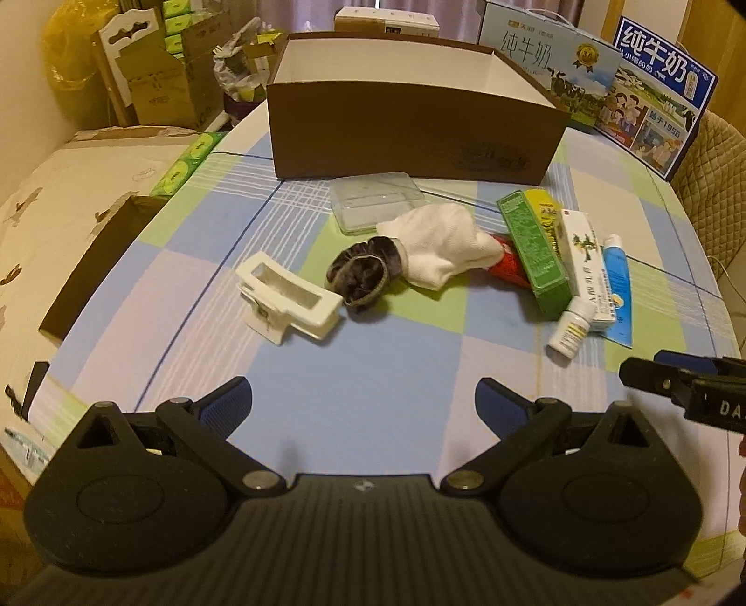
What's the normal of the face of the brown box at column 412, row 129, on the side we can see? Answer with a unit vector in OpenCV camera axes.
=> (0.11, 0.84, -0.53)
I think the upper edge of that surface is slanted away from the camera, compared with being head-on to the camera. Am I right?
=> no
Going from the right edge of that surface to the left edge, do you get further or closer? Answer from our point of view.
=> closer
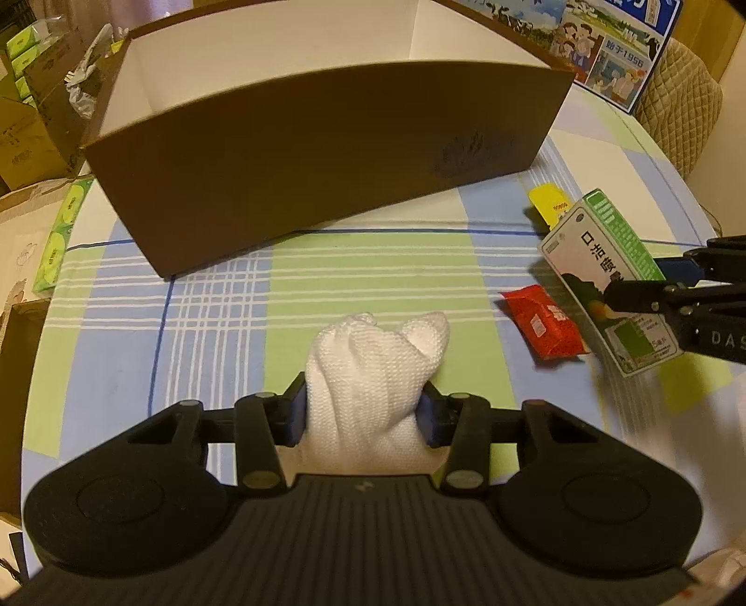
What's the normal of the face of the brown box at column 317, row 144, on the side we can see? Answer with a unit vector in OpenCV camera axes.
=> (0.44, 0.82, -0.37)
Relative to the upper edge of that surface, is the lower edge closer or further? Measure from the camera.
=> further
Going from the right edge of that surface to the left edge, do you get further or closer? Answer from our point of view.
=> closer
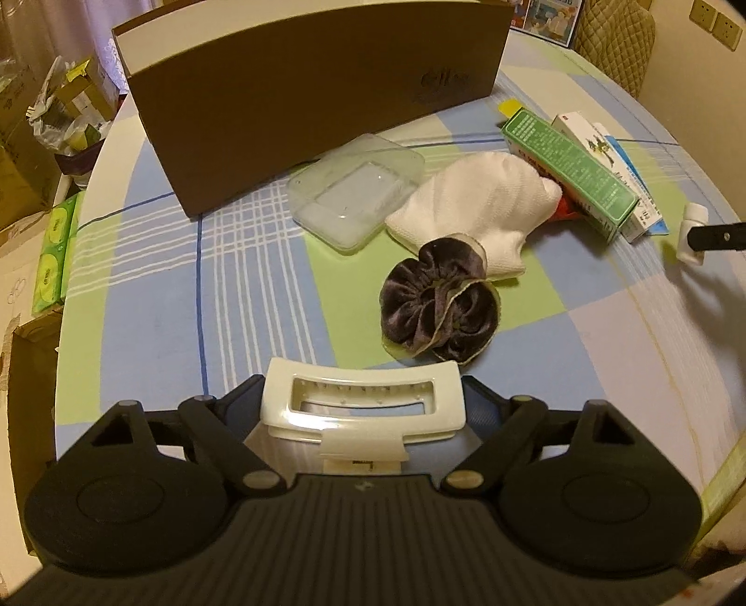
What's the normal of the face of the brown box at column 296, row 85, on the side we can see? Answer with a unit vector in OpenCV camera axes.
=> (0.61, 0.72, -0.33)
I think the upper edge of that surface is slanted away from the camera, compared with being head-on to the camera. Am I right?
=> no
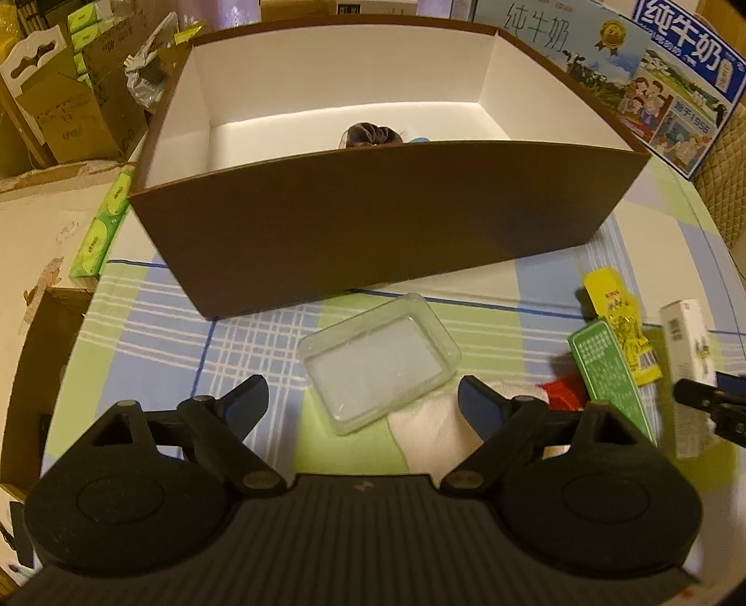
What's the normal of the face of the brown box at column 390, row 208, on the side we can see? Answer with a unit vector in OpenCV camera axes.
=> (0.27, 0.86, -0.44)
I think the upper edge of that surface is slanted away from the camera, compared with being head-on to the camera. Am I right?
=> no
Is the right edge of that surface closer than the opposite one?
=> no
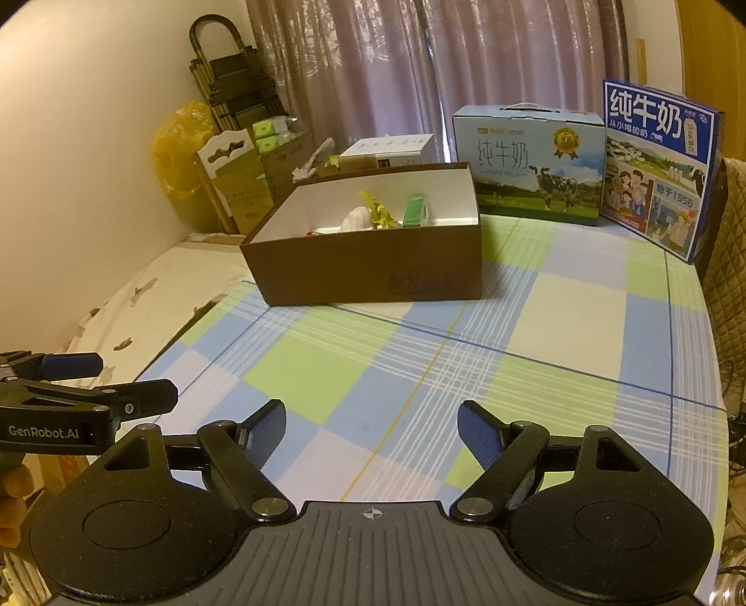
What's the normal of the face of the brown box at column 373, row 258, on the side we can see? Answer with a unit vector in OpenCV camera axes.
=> (-0.18, 0.66, -0.73)
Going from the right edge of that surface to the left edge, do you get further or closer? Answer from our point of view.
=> further
